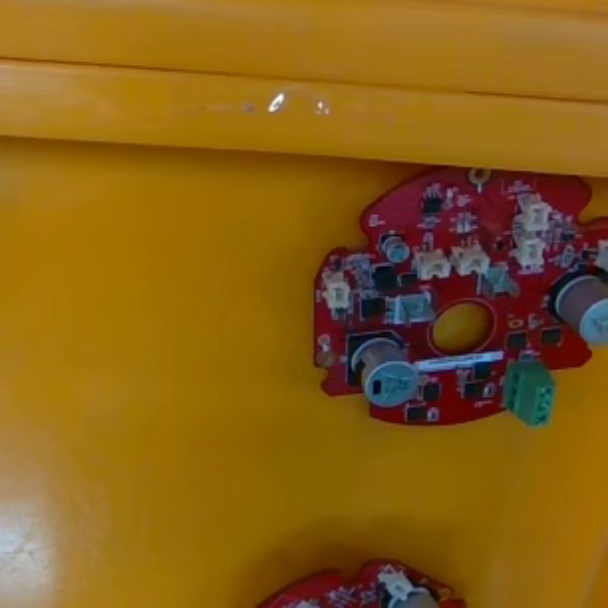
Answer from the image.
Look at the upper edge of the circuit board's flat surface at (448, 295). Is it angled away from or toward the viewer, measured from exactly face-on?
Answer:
Toward
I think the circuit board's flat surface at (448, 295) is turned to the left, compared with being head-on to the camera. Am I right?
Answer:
No
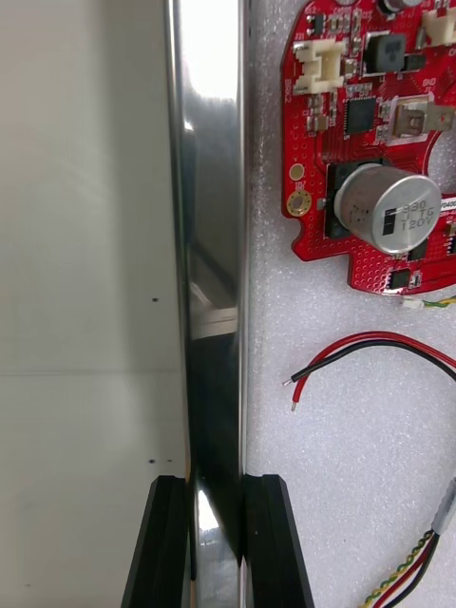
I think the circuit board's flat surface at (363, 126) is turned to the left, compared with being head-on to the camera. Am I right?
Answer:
No
